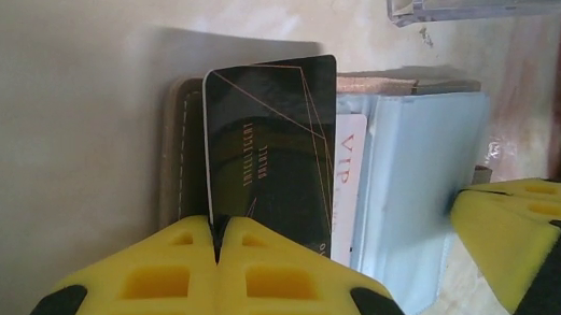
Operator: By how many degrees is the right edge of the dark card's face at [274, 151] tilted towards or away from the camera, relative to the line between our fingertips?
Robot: 36° away from the camera
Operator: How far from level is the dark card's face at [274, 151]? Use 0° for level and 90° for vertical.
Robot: 6°
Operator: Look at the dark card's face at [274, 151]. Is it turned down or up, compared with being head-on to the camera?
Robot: Down
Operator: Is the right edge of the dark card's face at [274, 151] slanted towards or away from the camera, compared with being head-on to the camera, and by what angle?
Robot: 44° away from the camera
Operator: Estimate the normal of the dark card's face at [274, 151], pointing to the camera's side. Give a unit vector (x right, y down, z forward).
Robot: (0.70, 0.18, -0.69)
